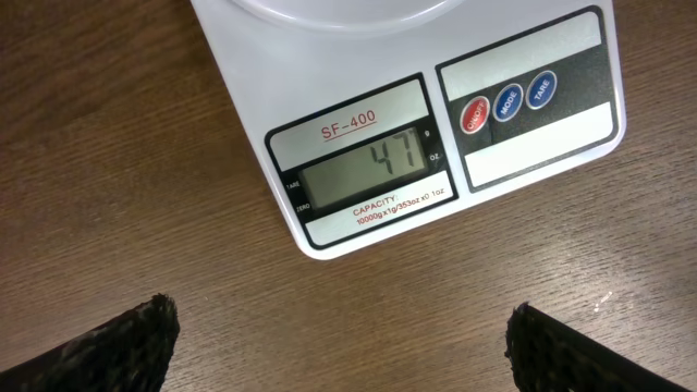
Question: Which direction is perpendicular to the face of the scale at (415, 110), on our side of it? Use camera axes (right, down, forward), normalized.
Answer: (0.06, 0.26, -0.96)

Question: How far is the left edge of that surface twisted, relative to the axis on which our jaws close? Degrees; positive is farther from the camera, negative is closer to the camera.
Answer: -3

